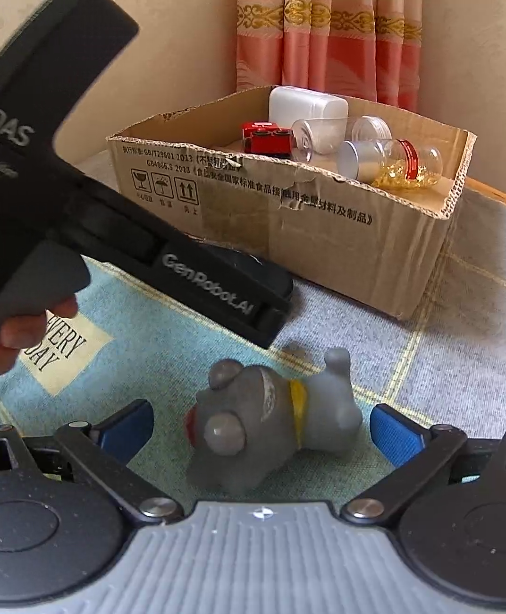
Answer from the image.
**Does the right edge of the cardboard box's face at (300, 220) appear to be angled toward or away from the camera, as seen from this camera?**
toward

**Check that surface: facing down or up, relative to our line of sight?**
down

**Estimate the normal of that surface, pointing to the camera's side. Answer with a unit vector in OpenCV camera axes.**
x=-0.55, y=0.62, z=-0.56

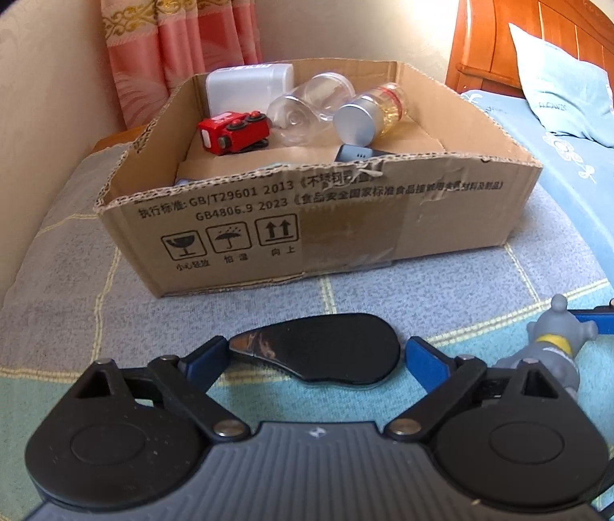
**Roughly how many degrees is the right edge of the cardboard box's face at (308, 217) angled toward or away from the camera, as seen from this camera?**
12 degrees away

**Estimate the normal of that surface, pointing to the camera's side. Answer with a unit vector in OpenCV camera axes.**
x=0.16, y=0.76, z=-0.63

